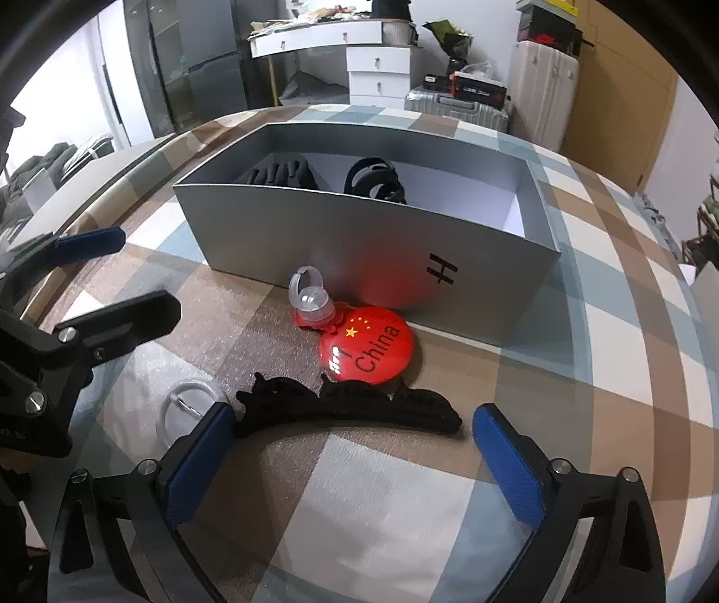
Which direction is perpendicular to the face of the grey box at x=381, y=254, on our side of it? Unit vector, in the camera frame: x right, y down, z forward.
[-0.33, 0.73, -0.60]
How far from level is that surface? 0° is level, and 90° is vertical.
89°
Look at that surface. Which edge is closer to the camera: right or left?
right
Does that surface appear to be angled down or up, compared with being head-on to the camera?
down
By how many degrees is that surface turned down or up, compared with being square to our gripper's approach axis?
40° down
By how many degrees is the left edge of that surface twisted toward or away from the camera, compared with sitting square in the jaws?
20° away
